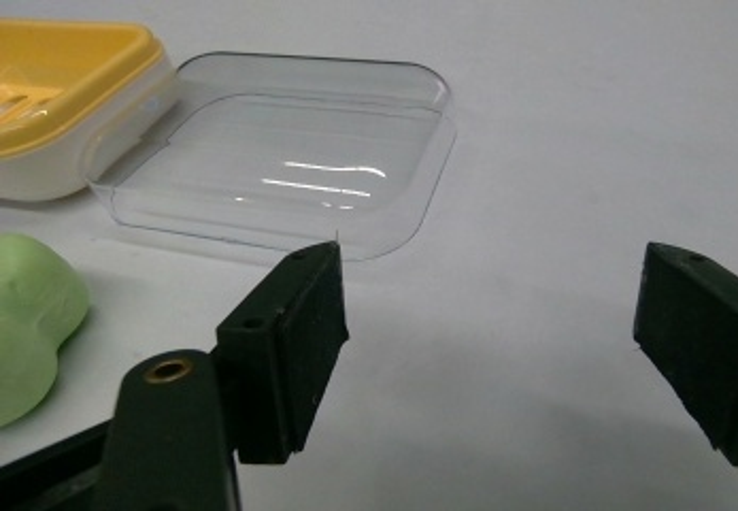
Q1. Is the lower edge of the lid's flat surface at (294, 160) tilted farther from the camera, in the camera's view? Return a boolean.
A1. false

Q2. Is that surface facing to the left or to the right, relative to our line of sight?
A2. left

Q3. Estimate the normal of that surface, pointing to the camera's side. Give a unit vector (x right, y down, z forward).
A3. x=-0.18, y=-0.65, z=-0.74

